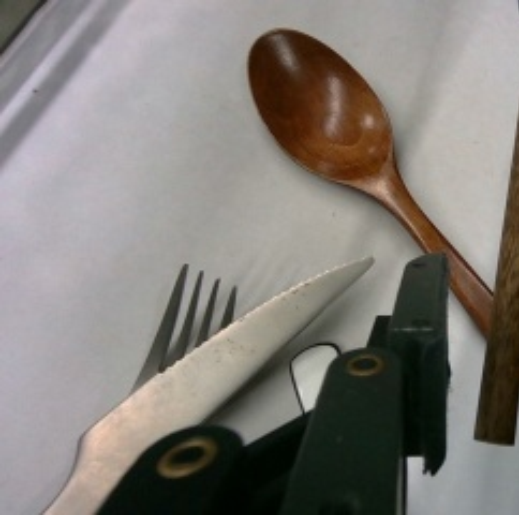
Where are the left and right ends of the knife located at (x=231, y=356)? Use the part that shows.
(x=35, y=501) and (x=368, y=254)
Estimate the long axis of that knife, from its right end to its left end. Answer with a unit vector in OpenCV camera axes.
(-0.79, 0.60, 0.13)
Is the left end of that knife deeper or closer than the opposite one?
deeper
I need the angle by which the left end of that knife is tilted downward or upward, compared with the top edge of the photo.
37 degrees downward
